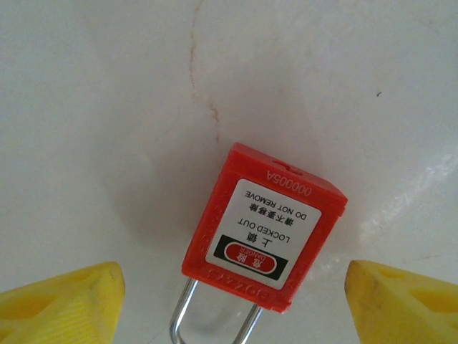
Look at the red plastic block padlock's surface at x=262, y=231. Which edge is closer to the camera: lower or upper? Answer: Upper
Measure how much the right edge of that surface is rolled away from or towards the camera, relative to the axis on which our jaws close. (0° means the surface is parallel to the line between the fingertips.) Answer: 2° towards
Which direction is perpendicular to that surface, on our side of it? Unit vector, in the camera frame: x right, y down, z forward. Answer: x=-0.05, y=0.24, z=-0.97
